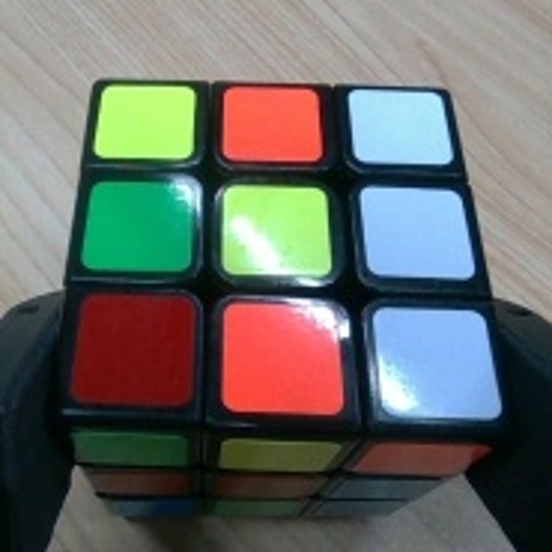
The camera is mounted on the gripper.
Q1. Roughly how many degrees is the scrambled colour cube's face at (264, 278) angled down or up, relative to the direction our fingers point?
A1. up by 43°

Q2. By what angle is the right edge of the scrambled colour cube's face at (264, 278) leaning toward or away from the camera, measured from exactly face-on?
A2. away by 8°

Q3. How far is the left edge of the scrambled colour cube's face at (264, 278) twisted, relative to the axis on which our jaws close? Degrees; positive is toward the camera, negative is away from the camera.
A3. 1

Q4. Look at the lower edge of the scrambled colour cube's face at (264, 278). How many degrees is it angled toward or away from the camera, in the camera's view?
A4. toward by 28°

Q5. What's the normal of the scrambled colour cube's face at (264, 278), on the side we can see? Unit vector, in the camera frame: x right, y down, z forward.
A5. (0.13, -0.47, -0.87)

